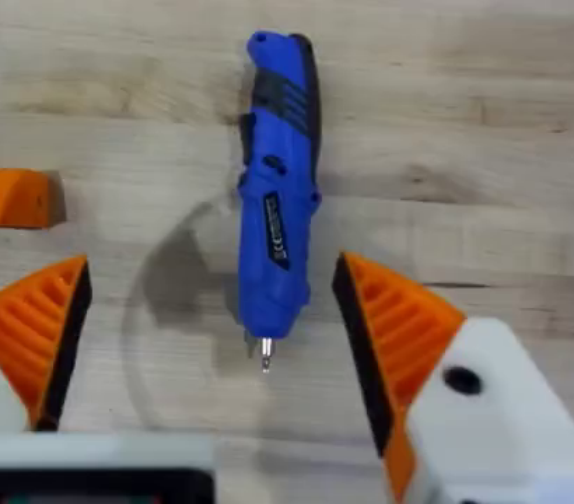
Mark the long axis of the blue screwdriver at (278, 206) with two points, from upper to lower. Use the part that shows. (290, 31) and (266, 371)
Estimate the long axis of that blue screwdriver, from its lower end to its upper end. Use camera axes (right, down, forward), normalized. [0.07, -1.00, 0.02]
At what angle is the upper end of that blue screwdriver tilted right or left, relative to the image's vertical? 4 degrees right
